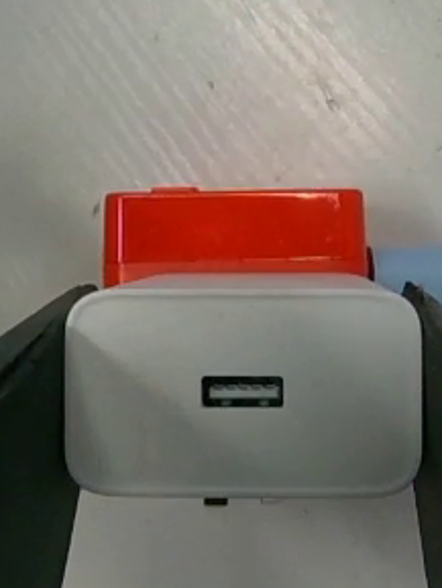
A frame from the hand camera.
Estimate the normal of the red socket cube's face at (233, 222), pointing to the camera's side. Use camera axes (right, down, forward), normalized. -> [-0.11, 0.00, -0.99]
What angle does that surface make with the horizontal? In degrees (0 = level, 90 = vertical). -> 6 deg
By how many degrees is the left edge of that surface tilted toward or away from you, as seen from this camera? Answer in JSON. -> {"direction": "away", "degrees": 5}
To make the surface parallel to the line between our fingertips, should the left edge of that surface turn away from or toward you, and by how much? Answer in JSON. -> {"turn": "toward", "degrees": 2}
